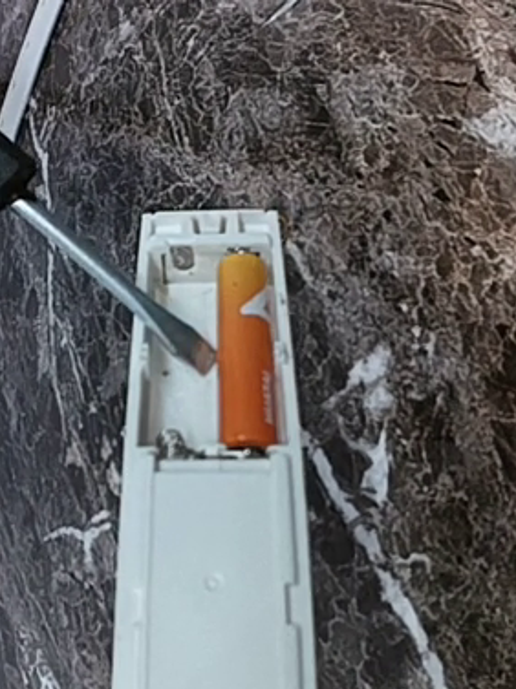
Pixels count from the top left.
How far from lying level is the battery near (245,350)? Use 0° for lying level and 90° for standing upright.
22 deg

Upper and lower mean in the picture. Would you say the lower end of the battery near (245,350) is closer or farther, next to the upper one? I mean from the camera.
Closer

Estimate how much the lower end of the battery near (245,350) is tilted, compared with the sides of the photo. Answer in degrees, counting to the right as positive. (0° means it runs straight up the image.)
3

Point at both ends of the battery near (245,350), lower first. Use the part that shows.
(249,449) and (239,252)

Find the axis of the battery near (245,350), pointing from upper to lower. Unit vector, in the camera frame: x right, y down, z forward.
x=0.05, y=0.82, z=-0.57

